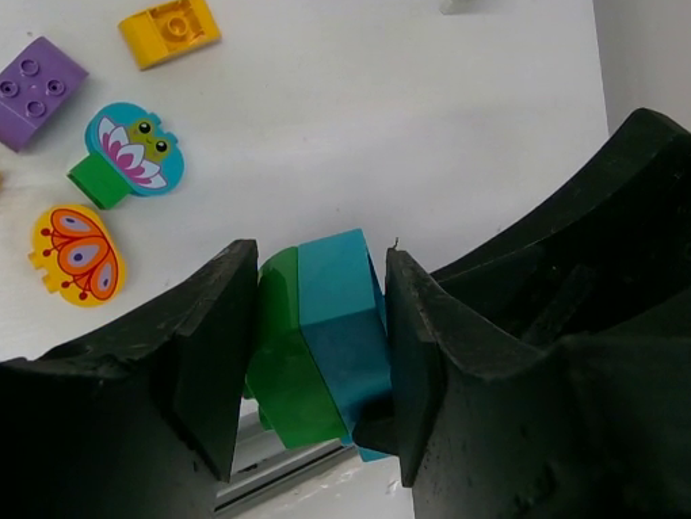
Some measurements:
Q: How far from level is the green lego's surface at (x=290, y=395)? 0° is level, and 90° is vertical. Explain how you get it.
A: Normal (right, down, forward): x=0.05, y=0.56, z=-0.83
Up: x=0.54, y=0.07, z=-0.84
Result: 41 degrees
